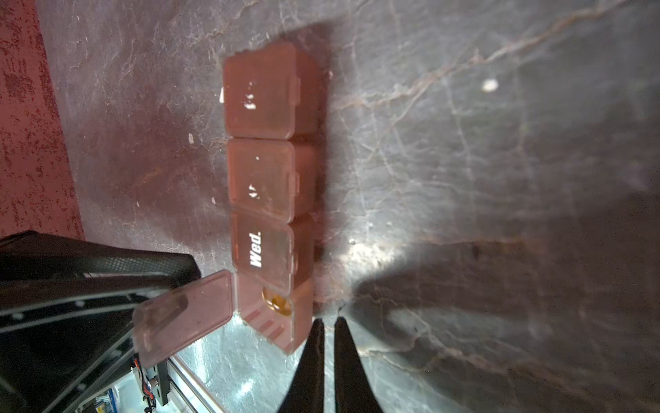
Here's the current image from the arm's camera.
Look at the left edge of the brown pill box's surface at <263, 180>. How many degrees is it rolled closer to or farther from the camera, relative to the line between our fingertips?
Farther by 34 degrees.

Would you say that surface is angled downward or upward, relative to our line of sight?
Down.

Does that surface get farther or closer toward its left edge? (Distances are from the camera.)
Farther.

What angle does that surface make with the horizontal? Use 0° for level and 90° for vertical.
2 degrees.

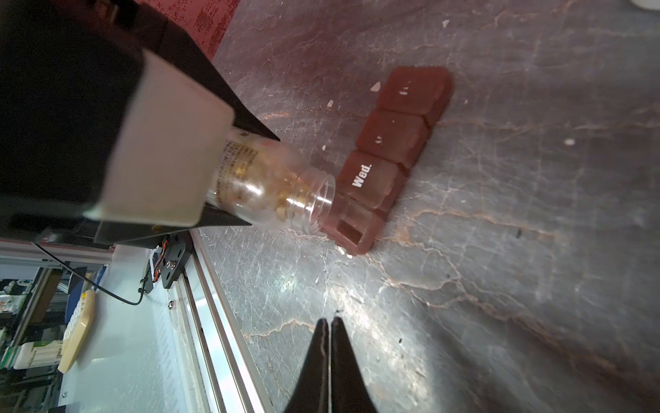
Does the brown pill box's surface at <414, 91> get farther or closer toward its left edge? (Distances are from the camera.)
Farther.

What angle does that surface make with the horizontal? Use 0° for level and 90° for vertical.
2 degrees.

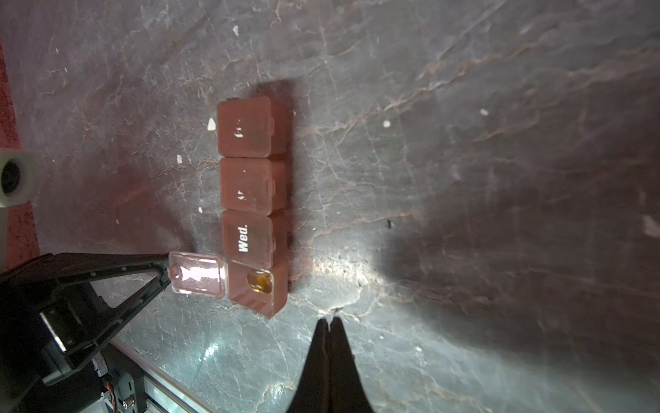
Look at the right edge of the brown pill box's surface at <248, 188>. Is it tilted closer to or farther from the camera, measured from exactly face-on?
Closer.

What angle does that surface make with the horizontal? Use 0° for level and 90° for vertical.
1 degree.

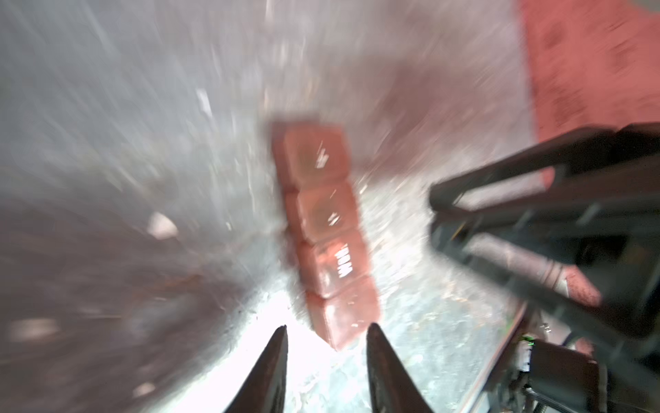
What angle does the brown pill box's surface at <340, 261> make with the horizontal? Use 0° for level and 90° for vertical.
3 degrees.

